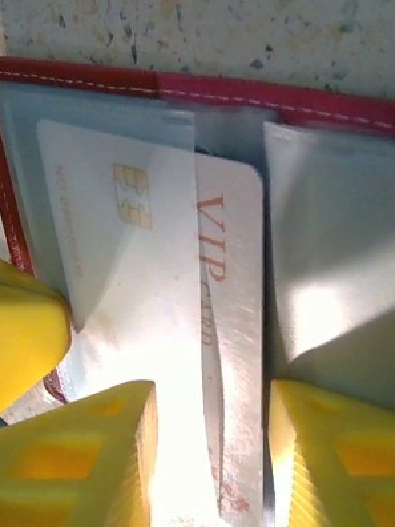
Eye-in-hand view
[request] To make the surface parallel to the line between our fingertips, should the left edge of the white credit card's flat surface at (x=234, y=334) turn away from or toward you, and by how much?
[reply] Turn it toward me by 38°.
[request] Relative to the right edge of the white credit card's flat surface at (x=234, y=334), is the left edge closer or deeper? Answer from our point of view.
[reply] Deeper.
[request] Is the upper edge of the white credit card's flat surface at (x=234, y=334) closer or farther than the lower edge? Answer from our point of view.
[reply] Closer.
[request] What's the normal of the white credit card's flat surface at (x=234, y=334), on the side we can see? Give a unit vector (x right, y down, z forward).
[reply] (-0.63, 0.41, -0.66)
